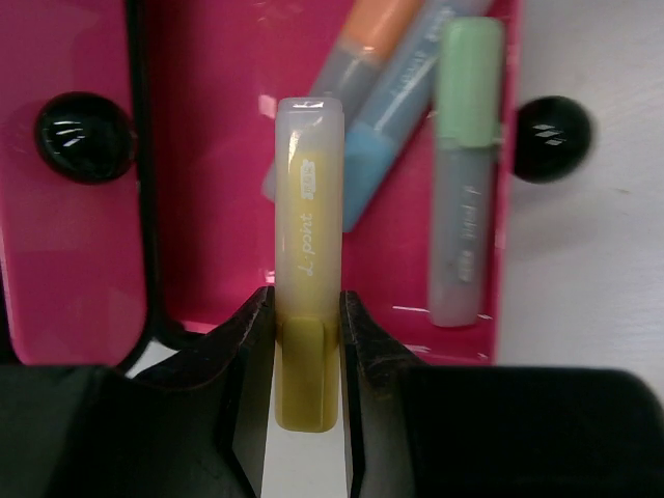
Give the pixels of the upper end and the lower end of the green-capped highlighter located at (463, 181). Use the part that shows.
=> (472, 16) and (454, 327)
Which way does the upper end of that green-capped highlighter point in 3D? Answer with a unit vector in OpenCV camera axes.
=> (-0.03, -0.96, -0.27)
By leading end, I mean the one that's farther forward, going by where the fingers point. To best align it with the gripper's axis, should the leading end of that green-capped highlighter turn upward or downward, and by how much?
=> turn it 55 degrees down
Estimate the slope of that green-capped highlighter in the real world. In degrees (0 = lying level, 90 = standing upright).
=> 7 degrees
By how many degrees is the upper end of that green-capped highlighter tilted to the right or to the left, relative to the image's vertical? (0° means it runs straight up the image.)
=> 3 degrees right
